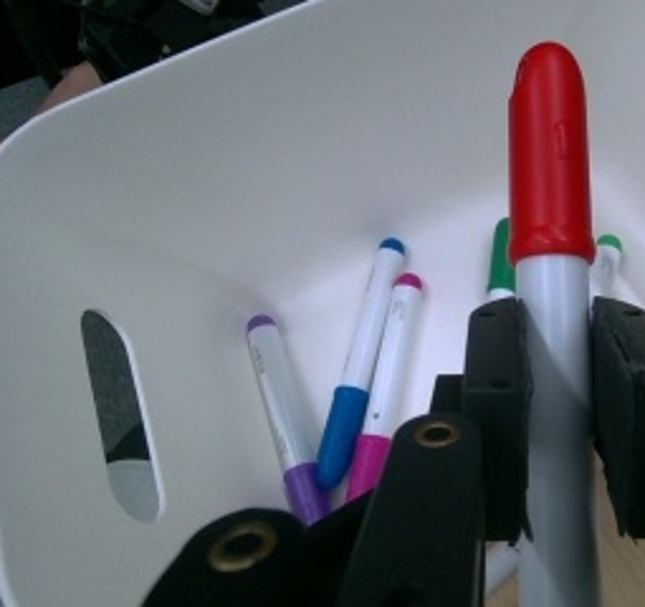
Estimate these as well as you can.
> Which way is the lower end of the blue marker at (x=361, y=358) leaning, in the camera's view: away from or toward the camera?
toward
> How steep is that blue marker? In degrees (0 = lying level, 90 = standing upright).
3°
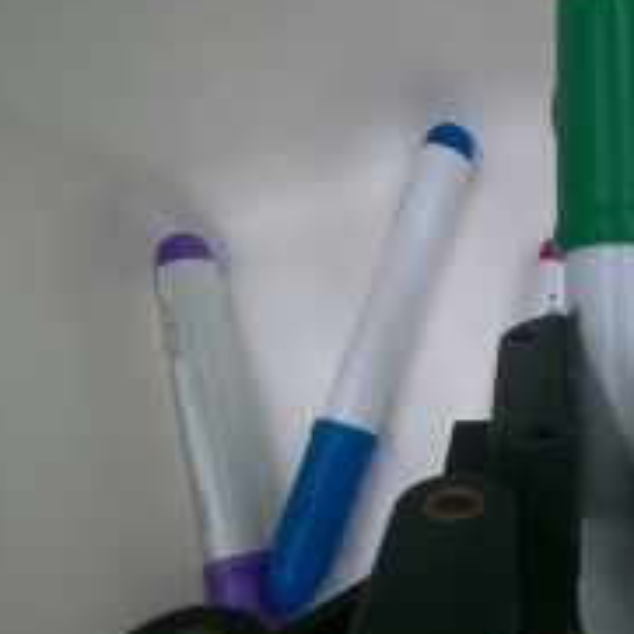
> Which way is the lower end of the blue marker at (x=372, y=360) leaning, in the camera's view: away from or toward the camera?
toward
